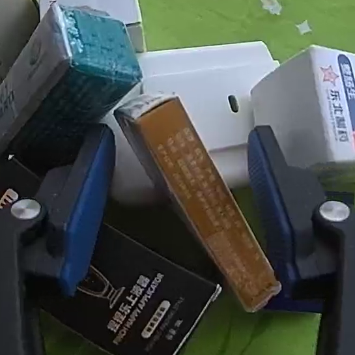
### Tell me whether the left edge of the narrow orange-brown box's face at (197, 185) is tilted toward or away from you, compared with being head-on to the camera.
Toward

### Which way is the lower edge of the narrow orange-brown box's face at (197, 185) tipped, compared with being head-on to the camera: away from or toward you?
Away

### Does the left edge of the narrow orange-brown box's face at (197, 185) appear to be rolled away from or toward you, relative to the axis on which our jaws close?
Toward

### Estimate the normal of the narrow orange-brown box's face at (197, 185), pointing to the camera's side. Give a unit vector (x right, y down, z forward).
x=0.29, y=0.26, z=-0.92

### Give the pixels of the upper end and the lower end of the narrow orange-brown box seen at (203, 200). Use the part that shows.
(141, 94) and (269, 302)

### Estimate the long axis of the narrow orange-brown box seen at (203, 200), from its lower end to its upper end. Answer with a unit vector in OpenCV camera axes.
x=-0.48, y=-0.80, z=-0.35

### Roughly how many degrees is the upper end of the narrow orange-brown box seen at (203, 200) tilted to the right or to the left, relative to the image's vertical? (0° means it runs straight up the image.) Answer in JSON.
{"direction": "left", "degrees": 32}

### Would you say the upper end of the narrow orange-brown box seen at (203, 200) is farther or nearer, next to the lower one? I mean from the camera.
Nearer

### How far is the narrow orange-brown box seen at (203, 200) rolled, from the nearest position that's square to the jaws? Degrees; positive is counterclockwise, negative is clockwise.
29

